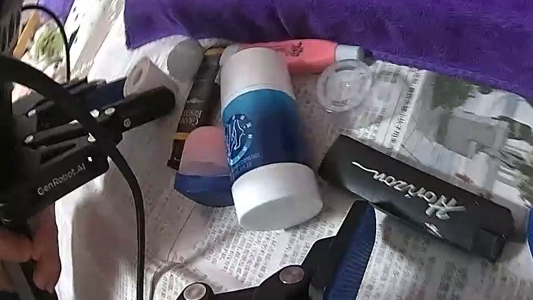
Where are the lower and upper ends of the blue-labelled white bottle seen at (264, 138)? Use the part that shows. (279, 229) and (258, 47)
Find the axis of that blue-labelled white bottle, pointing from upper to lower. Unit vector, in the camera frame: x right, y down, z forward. (0.11, 0.88, -0.47)
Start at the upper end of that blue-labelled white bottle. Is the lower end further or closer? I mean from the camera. Closer
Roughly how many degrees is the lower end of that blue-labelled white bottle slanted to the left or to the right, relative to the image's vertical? Right by 6°
